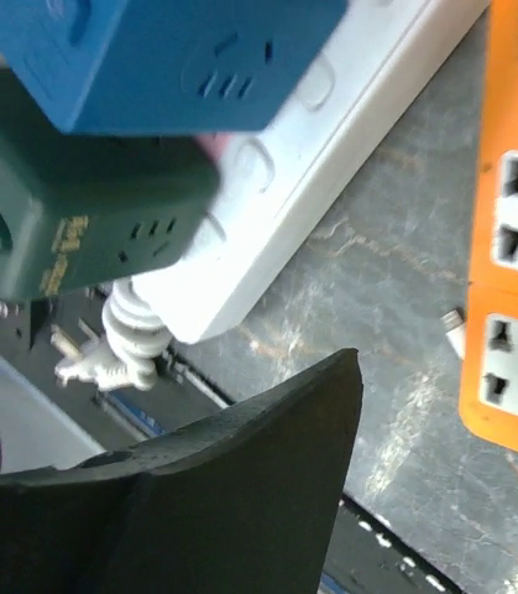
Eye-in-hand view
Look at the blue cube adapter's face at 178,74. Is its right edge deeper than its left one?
yep

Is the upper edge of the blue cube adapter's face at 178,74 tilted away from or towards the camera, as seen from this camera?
towards the camera

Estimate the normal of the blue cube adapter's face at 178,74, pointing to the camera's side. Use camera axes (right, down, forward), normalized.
[0.53, 0.79, -0.29]

